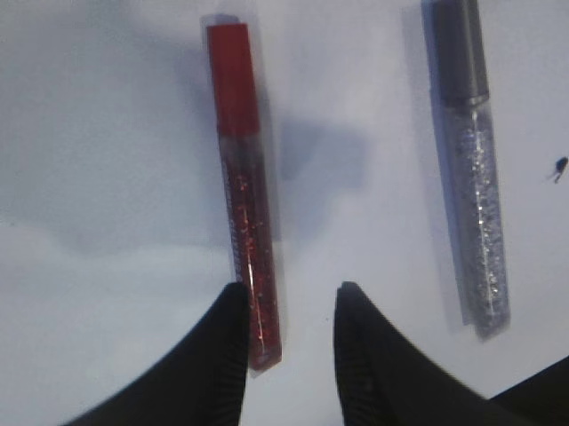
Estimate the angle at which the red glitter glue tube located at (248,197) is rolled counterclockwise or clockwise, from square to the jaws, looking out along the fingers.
6 degrees counterclockwise
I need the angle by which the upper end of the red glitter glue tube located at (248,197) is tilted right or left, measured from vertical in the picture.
7 degrees left
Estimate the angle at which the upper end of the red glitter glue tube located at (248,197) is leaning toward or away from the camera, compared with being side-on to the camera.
23 degrees toward
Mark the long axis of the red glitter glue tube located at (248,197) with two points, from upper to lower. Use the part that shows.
(226,24) and (270,369)
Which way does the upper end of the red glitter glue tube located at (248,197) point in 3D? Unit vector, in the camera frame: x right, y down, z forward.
[-0.09, -0.92, -0.38]
